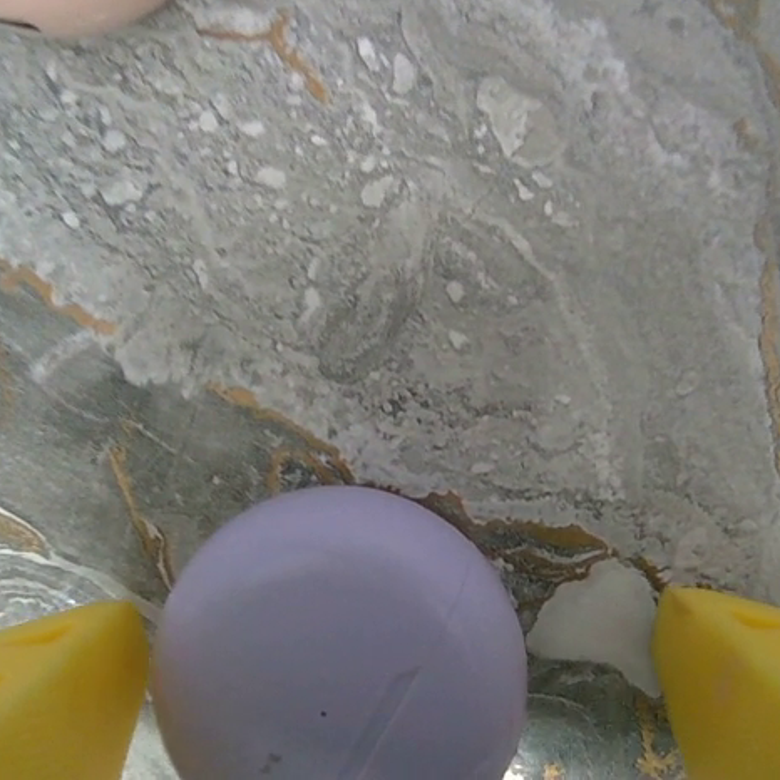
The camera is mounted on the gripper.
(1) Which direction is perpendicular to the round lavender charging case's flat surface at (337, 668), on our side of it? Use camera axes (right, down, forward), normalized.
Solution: (-0.08, 0.03, -1.00)
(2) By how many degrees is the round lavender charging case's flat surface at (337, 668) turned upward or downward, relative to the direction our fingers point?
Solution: up by 24°
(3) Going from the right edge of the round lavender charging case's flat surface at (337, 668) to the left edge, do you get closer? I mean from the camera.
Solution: no
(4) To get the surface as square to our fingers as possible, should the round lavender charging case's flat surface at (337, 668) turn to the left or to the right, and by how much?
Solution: turn it right by 5°
